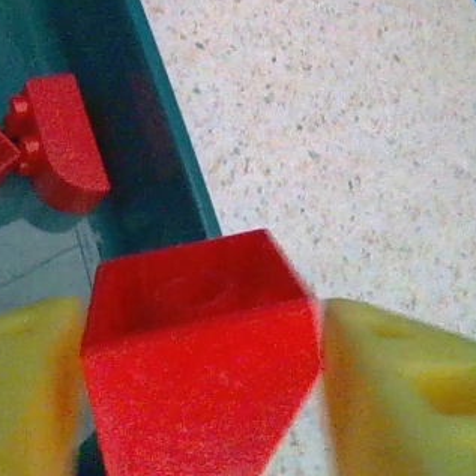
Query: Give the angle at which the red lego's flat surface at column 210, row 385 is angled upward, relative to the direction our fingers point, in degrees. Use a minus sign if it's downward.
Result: 6
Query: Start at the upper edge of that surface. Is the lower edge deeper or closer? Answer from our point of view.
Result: Deeper
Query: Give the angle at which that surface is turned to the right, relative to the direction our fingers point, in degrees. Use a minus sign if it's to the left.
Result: 9
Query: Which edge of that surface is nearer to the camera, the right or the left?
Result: The left edge
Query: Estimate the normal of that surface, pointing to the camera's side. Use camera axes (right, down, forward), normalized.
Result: [0.21, 0.54, -0.82]
